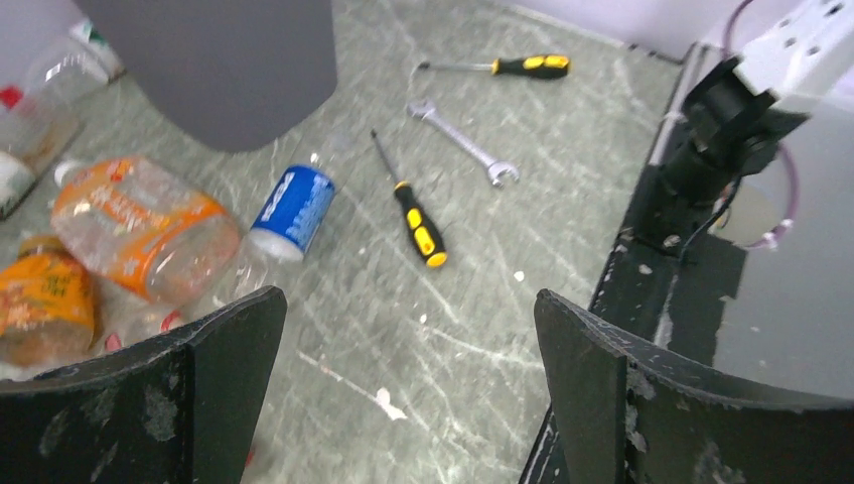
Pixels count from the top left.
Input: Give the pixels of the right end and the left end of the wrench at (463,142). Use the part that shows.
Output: (514,184) and (411,99)
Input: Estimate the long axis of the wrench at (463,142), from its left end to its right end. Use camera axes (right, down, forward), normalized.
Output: x=0.66, y=0.65, z=-0.37
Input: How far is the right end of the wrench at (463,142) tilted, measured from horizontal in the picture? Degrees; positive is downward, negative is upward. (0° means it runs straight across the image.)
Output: 39
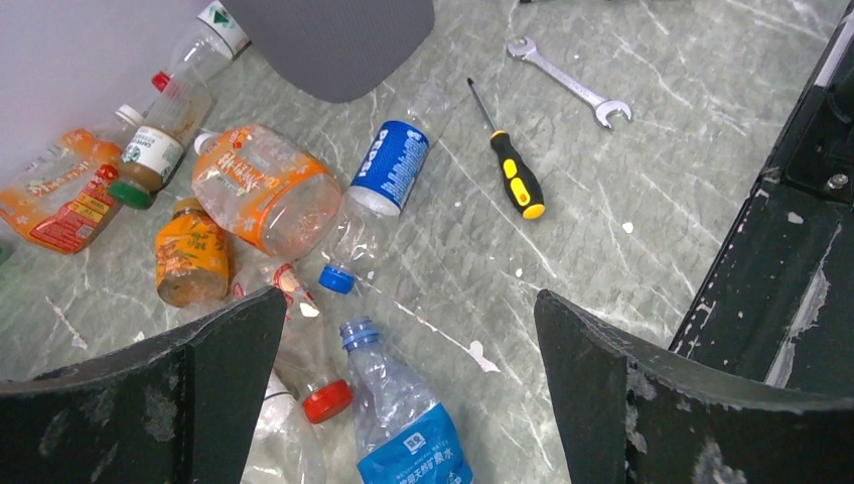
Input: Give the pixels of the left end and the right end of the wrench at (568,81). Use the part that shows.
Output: (511,39) and (625,125)
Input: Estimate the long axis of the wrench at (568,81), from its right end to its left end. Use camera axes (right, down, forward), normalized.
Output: x=-0.54, y=-0.69, z=0.47
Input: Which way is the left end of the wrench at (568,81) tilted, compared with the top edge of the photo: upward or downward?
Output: Upward.
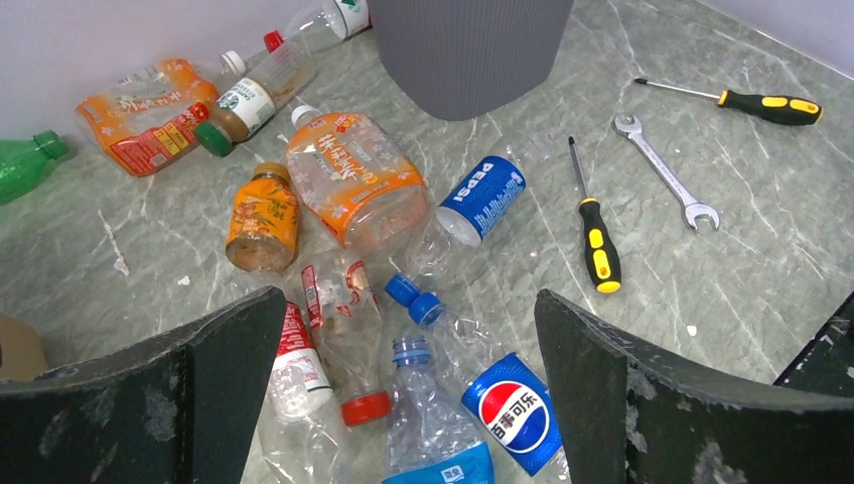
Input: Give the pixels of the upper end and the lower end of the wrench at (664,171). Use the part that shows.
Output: (618,113) and (712,232)
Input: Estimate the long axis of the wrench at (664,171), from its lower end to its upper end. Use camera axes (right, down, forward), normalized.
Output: x=-0.33, y=-0.82, z=0.48
